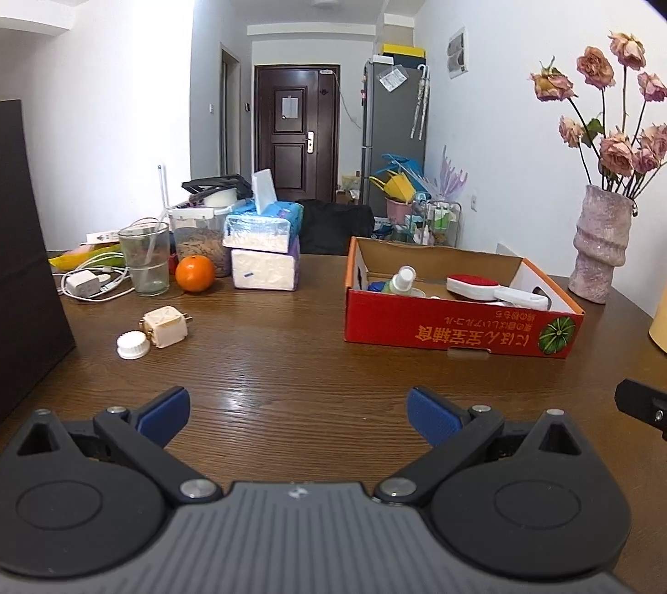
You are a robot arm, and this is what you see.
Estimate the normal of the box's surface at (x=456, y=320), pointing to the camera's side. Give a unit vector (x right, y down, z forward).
[-0.09, 0.49, -0.87]
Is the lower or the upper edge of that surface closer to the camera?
The upper edge
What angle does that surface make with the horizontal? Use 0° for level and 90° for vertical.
85°
